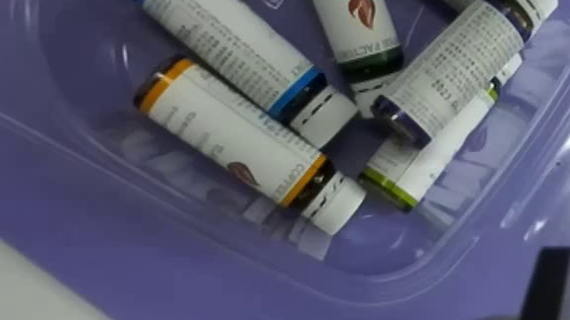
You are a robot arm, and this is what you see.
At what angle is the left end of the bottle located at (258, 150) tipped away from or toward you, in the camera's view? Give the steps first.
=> Ends: left (149, 77); right (353, 215)
Axis, right to left (right, down, forward): (-0.80, -0.60, 0.01)
Result: Away by 2 degrees.
